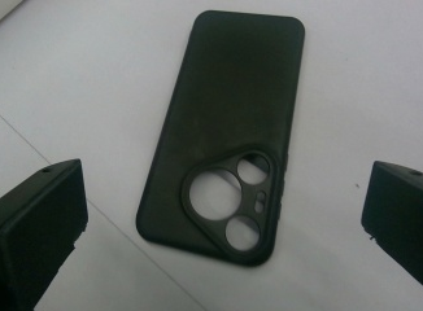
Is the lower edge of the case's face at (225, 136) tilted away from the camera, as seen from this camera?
No.

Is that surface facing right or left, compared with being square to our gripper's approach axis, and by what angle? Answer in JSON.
{"direction": "left", "degrees": 9}

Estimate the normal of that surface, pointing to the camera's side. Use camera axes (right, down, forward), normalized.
(-0.07, -0.34, -0.94)

